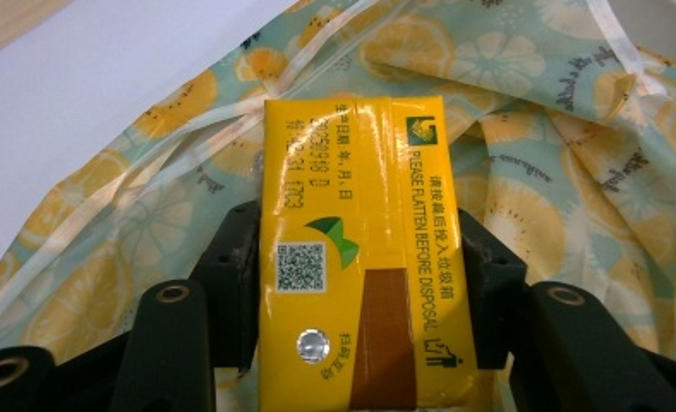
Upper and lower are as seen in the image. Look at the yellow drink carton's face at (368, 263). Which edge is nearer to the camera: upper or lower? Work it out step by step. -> Normal (right, down, forward): (0.08, -0.29, -0.95)
Result: The lower edge.
